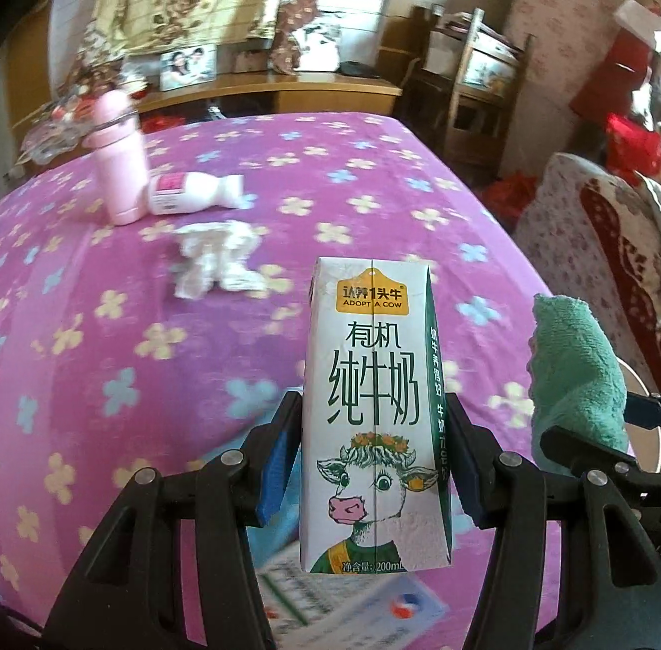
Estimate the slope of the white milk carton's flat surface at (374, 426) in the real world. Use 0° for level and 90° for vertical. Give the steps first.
Normal (right, down, forward): (-0.02, -0.45, -0.89)
Up: (0.07, -0.57, -0.82)
Result: 10 degrees
